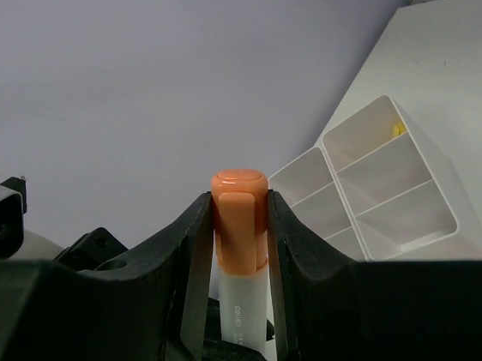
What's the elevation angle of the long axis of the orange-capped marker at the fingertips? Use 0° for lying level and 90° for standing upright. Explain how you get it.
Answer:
Ends: upper 239,169; lower 245,353
Axis, lower to upper (right, down, forward): x=-0.03, y=-0.88, z=-0.48
Up: x=-0.76, y=-0.47, z=-0.46
Result: 40°
